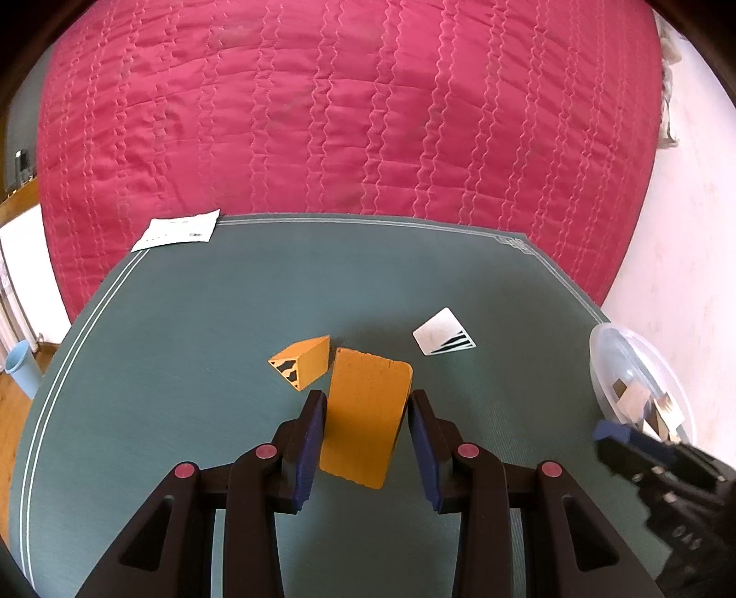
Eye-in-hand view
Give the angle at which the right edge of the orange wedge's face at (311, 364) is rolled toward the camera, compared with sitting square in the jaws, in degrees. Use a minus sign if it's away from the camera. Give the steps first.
Normal (right, down, forward): (0.74, 0.49, -0.46)
Line between the fingertips: (1.00, 0.01, 0.01)
Result: -48

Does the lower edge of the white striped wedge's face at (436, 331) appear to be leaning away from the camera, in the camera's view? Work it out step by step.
Normal (right, down, forward): (-0.57, -0.48, -0.67)
Result: no

